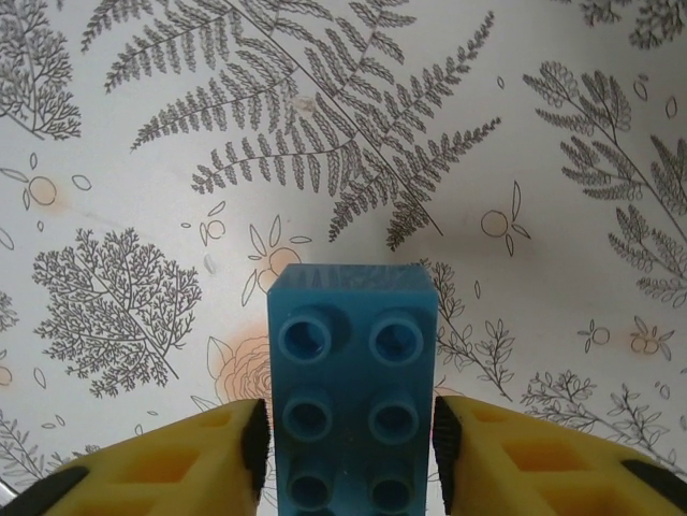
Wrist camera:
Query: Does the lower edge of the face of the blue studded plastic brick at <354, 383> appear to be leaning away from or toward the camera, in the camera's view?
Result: away
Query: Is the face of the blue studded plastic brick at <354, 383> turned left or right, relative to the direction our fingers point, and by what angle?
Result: left by 3 degrees
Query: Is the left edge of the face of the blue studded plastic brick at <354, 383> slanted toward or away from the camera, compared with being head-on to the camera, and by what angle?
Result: away by 1 degree
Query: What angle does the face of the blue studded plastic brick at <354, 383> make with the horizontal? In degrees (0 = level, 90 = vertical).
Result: 5 degrees
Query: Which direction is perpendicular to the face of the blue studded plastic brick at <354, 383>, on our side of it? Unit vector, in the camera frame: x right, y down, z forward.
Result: x=-0.05, y=0.15, z=-0.99
